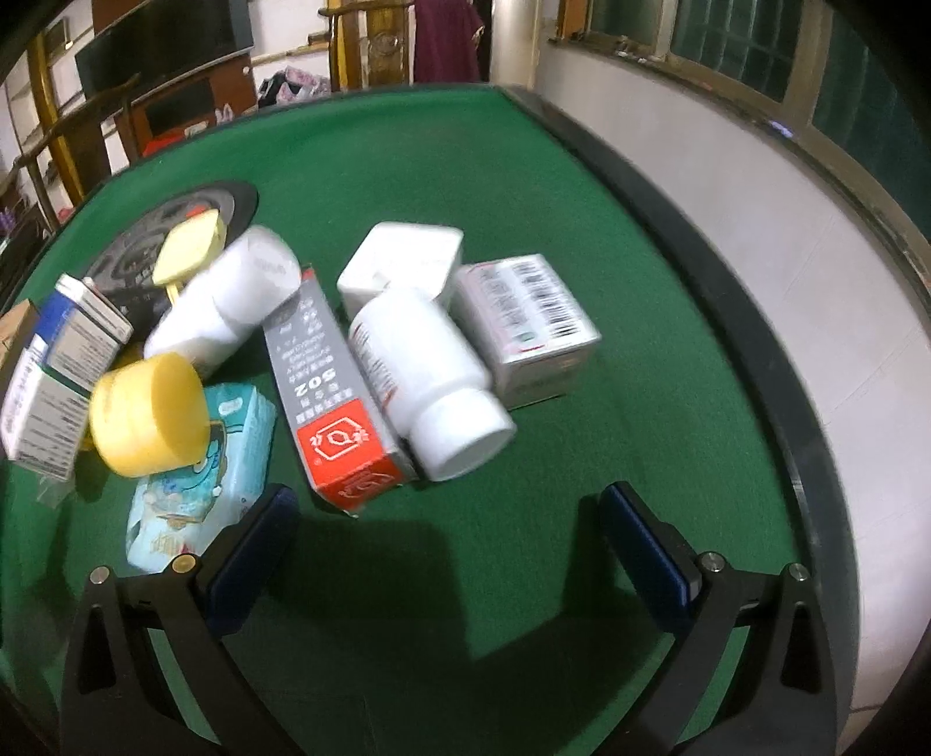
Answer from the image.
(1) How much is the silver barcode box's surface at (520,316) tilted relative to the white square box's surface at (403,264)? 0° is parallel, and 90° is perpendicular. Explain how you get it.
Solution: Normal (right, down, forward): [0.00, -0.53, -0.85]
Other normal: [0.05, -0.52, -0.85]
Result: 3 degrees
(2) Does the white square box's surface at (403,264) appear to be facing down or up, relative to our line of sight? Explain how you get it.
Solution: Normal (right, down, forward): [0.05, -0.52, -0.85]
Result: Up
